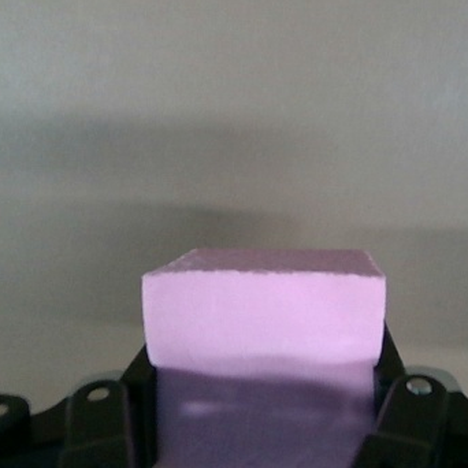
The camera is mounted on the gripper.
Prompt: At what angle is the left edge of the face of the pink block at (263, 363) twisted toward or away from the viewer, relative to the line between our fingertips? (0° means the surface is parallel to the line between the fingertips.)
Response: Away by 2 degrees.

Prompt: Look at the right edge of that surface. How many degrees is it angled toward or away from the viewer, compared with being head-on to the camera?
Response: Toward by 6 degrees.

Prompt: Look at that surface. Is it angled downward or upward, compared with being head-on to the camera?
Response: Down.

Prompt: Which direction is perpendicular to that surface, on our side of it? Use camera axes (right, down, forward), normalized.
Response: [-0.16, 0.15, -0.98]

